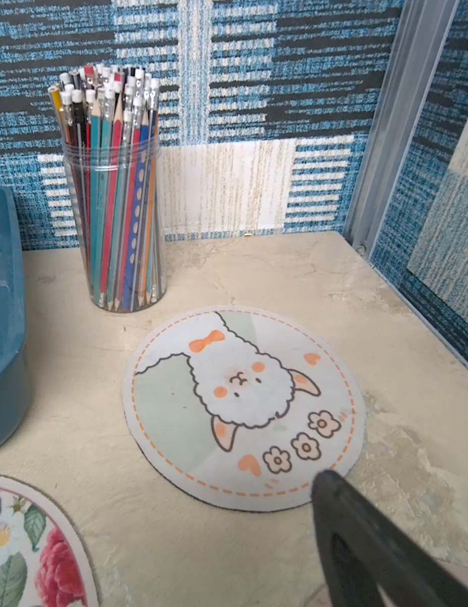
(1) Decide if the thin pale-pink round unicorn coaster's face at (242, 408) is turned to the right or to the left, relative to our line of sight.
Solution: right
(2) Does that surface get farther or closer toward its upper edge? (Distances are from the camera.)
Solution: farther
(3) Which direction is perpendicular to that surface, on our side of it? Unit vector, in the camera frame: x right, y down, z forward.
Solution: (0.09, -0.79, -0.60)
